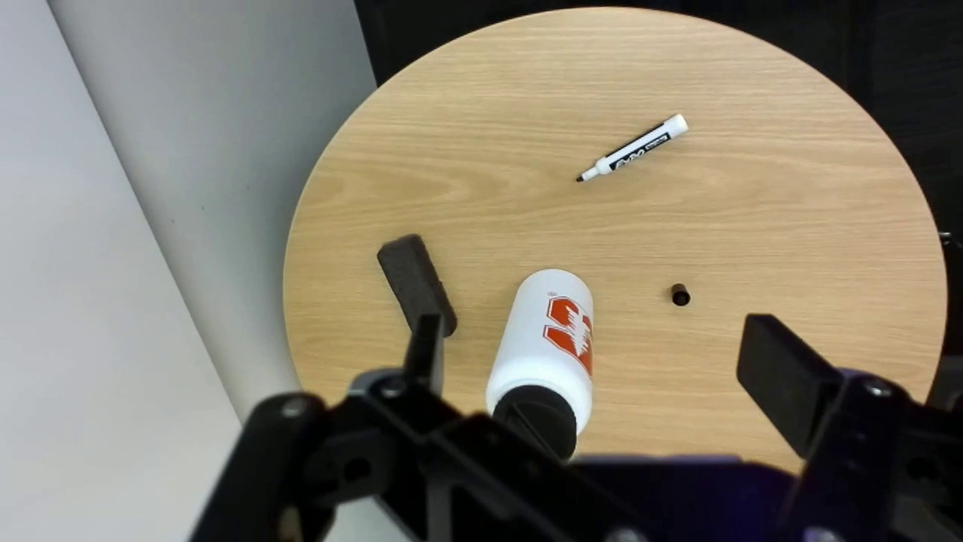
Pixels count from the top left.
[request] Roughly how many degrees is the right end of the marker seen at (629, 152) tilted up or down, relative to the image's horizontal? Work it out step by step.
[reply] Ends: right (685, 120); left (577, 181)
Result: Up by 29°
